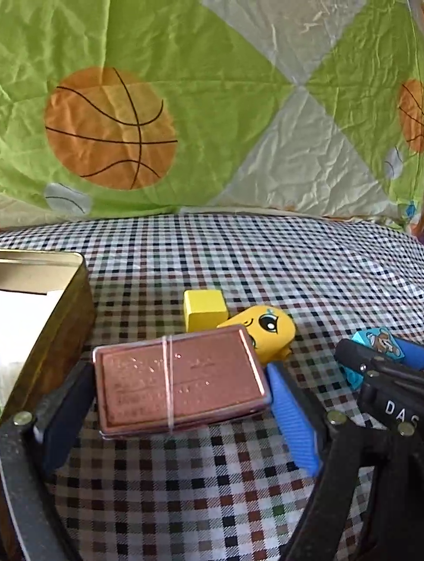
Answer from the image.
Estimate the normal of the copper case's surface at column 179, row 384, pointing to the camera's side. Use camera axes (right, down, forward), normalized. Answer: x=0.09, y=-0.64, z=-0.76
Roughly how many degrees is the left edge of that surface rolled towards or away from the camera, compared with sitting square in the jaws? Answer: Away from the camera by 1°
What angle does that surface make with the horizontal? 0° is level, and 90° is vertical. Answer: 13°
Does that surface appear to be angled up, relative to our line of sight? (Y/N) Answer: Y
